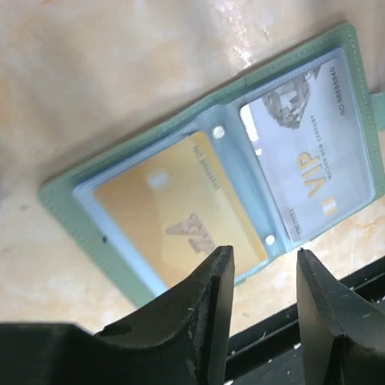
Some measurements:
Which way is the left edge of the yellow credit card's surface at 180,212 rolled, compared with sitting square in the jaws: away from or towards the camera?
Towards the camera
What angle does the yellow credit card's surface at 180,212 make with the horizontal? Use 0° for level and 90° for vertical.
1°
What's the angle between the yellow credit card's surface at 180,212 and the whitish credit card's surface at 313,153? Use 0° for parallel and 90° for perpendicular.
3°
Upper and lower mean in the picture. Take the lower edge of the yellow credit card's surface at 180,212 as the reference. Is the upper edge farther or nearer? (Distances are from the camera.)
Nearer
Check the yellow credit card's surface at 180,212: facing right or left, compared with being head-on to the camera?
Right
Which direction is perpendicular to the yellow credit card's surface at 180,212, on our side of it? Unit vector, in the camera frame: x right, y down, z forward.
(0.22, 0.43, -0.87)
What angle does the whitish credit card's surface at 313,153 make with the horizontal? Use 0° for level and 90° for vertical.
2°
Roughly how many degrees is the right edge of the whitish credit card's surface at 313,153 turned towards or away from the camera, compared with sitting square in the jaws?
Away from the camera by 24°
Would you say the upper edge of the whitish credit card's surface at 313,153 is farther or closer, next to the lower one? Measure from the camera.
Closer
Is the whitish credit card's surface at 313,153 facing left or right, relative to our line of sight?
Right
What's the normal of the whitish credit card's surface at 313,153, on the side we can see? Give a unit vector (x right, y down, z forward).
(0.25, 0.39, -0.88)
